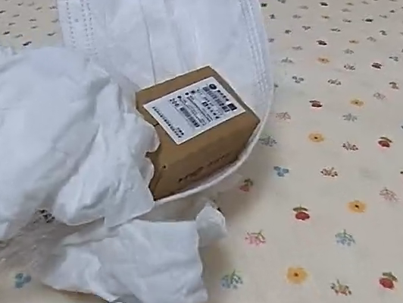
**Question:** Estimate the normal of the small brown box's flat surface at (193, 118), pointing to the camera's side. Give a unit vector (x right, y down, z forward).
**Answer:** [0.30, -0.60, -0.74]

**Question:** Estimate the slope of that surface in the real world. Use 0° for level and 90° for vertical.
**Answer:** 24°

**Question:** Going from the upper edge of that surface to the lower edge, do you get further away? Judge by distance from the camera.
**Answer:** no

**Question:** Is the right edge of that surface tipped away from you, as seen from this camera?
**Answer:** yes

